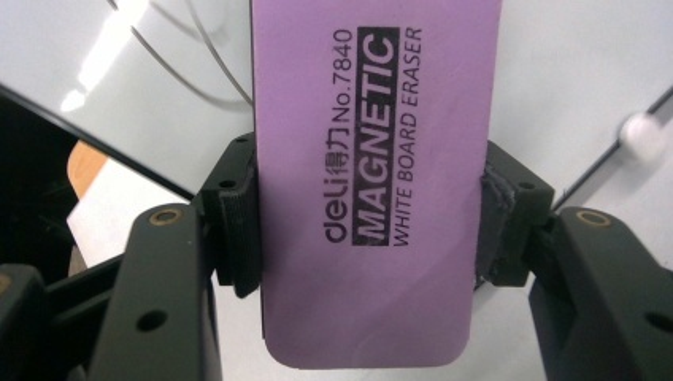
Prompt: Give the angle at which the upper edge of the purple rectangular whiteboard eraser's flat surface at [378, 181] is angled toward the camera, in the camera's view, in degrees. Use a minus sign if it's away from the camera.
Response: 11

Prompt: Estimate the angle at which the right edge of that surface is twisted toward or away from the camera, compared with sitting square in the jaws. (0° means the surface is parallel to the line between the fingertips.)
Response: 0 deg.

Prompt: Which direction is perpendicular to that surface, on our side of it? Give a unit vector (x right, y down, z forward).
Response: [0.01, 0.22, -0.98]

